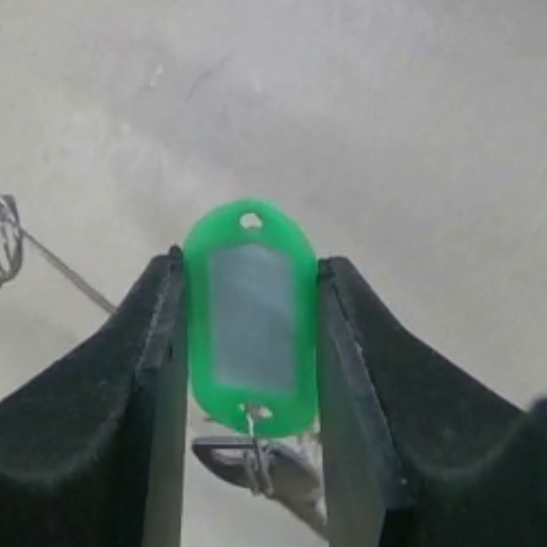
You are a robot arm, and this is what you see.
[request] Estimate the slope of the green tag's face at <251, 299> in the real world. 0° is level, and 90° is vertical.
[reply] 22 deg
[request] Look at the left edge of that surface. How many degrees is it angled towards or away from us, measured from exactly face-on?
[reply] 4 deg away
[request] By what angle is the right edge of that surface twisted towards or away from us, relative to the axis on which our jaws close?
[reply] 3 deg towards
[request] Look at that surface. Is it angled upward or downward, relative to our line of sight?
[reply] Down
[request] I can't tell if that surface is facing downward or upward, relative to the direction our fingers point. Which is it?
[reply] Up
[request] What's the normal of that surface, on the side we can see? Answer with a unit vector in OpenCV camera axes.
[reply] (-0.05, 0.27, -0.96)
